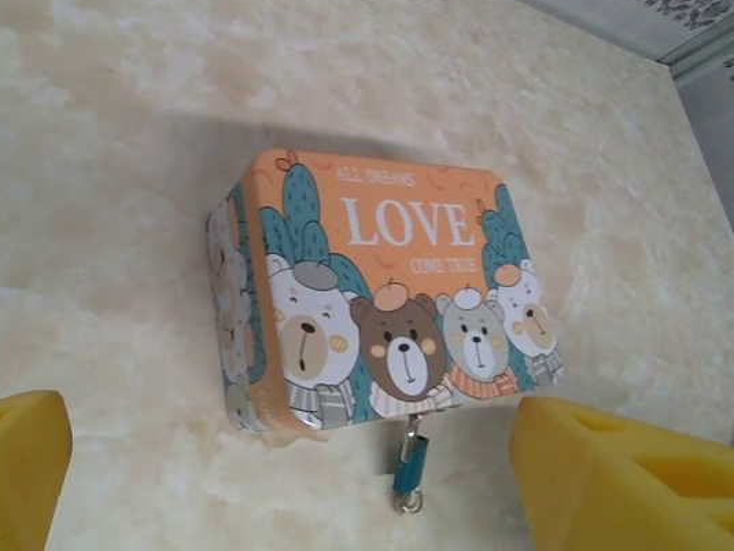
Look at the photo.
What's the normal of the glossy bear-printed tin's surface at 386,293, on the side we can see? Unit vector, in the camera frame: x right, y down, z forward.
x=0.57, y=-0.29, z=-0.77

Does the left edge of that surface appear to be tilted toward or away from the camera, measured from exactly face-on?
toward the camera

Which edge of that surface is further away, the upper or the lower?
the upper edge

